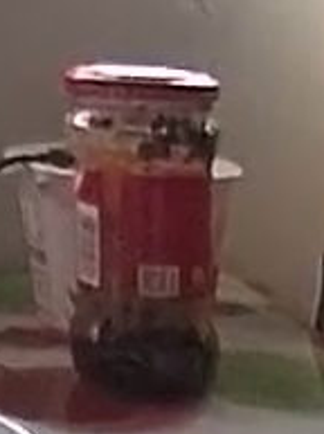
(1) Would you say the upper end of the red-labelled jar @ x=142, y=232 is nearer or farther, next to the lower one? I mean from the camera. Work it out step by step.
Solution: Ends: upper x=135, y=64; lower x=143, y=402
Axis, lower to upper (right, down, forward): [0.02, -0.98, -0.17]
Result: nearer
